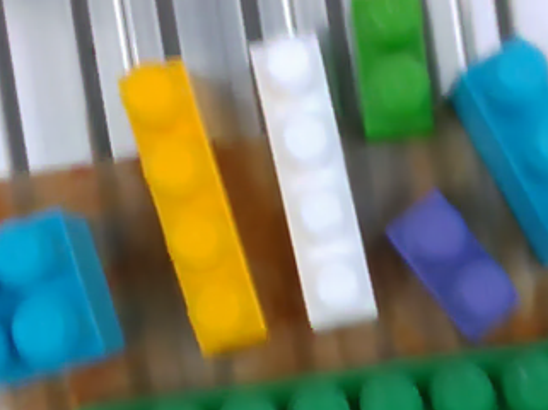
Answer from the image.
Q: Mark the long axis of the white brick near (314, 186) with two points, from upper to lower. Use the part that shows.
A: (280, 38) and (346, 325)
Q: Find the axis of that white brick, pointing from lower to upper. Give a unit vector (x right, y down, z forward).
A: [-0.22, -0.97, 0.14]
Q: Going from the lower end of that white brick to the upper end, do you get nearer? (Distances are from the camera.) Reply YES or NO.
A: NO
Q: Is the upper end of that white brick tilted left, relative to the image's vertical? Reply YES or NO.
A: YES
